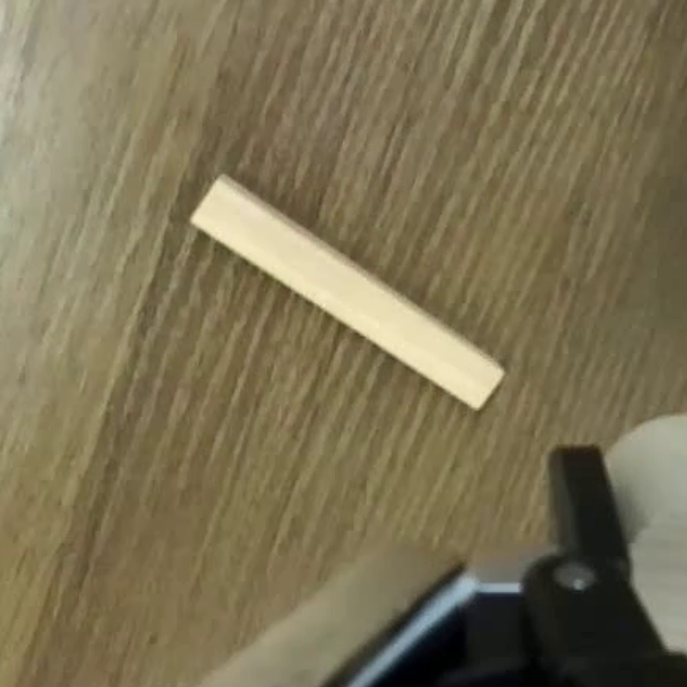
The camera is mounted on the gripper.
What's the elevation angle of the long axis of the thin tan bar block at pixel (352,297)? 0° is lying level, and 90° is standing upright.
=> 3°
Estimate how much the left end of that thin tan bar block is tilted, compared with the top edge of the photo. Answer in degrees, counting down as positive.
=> -34
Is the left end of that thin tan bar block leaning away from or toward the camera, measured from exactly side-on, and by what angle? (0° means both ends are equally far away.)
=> 6° toward the camera
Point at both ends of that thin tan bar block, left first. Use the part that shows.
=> (204,195) and (494,394)
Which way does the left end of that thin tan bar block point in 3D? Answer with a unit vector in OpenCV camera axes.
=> x=-0.82, y=-0.56, z=-0.12
